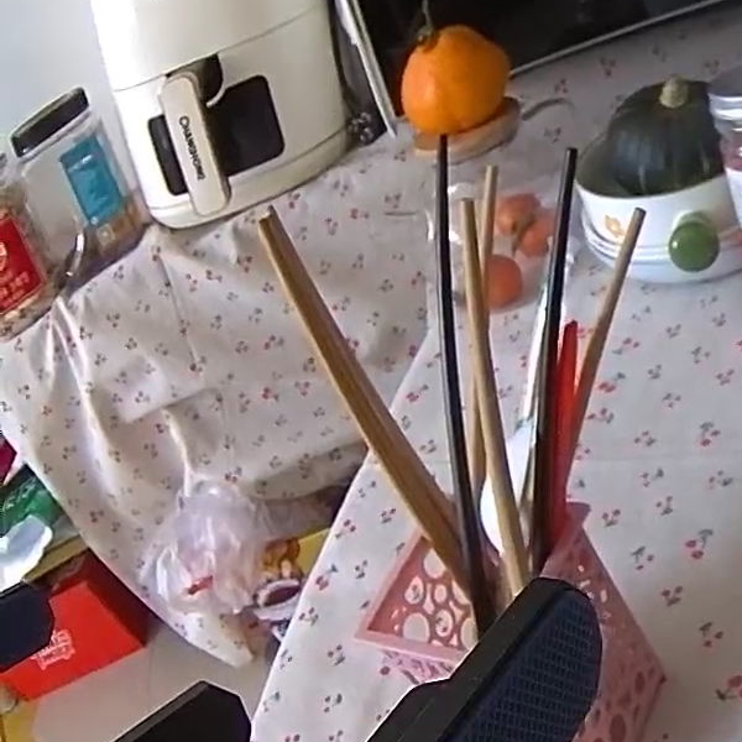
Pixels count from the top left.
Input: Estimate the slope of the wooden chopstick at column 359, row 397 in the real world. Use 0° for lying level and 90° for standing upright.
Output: 69°
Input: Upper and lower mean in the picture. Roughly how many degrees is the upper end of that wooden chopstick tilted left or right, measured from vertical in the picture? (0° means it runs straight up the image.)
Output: Left by 30°
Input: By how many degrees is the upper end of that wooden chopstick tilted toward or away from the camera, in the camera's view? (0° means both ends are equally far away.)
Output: Toward by 7°
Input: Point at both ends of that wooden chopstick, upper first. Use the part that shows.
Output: column 264, row 214 and column 471, row 570
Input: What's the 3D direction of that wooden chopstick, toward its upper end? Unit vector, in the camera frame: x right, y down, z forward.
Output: (-0.52, -0.85, -0.10)
